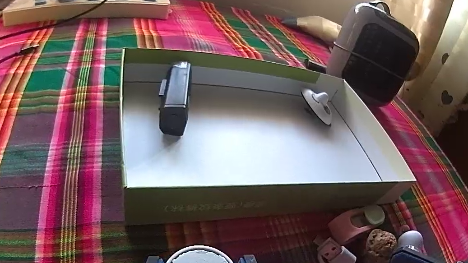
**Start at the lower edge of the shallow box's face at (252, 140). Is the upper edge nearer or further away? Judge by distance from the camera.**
Further away

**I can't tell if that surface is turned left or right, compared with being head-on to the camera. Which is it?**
Right

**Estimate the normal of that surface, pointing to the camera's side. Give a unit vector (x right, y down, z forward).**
[0.30, -0.72, -0.63]

